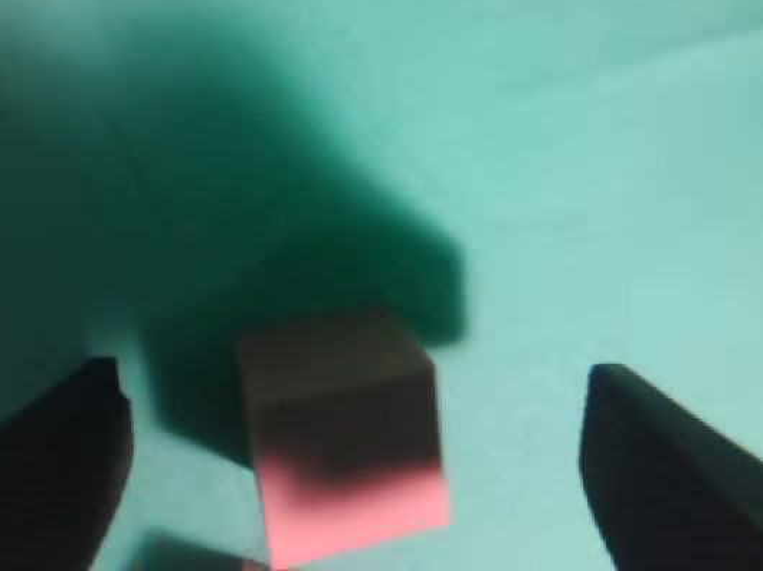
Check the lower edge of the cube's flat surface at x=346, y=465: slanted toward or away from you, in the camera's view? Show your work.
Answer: Normal (right, down, forward): x=0.29, y=0.30, z=-0.91
Result: away
